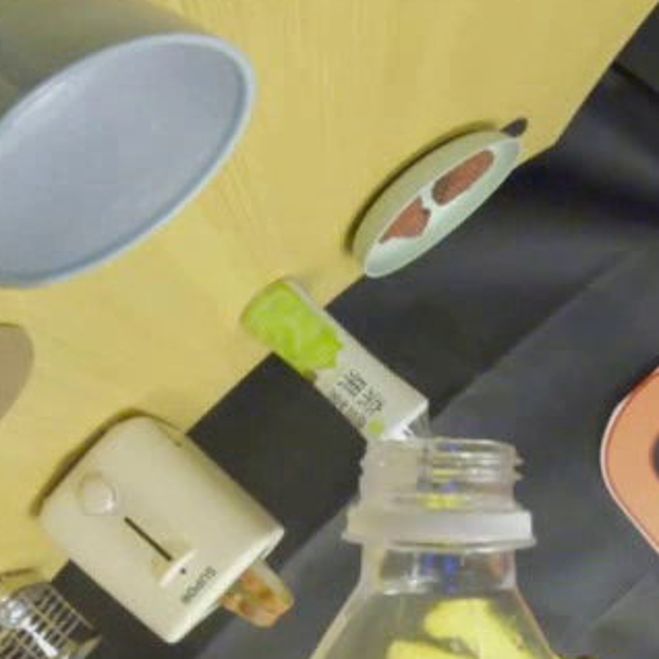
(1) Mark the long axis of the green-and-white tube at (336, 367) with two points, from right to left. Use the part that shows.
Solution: (416, 438) and (256, 297)
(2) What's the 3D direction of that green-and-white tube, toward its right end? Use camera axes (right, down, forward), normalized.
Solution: [0.69, 0.71, -0.14]
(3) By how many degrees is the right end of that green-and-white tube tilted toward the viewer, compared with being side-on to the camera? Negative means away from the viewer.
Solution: 5
